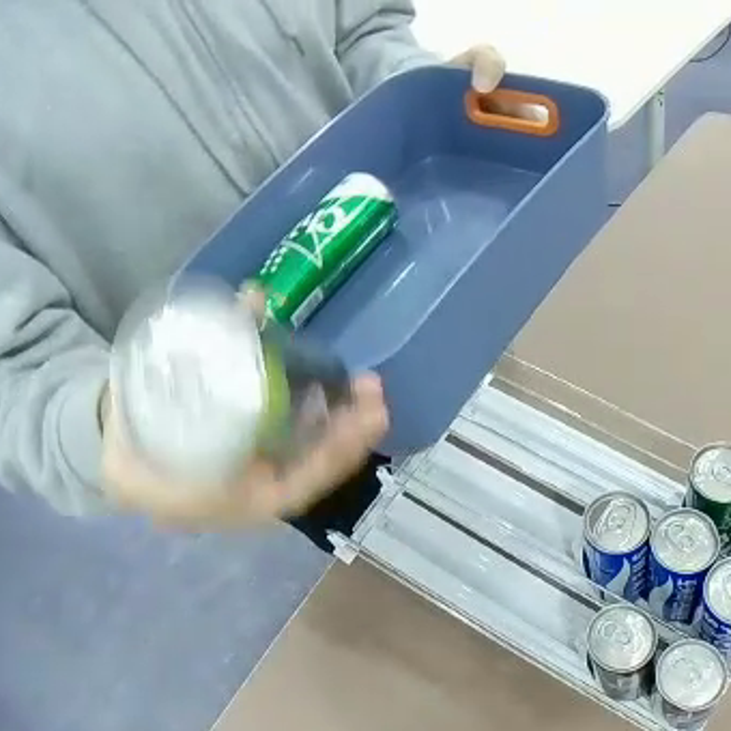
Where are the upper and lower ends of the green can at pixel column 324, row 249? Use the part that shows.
column 383, row 184 and column 267, row 315
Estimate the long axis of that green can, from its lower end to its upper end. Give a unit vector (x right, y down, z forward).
[0.61, -0.77, 0.20]
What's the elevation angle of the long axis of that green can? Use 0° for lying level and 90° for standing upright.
6°
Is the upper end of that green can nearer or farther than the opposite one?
farther
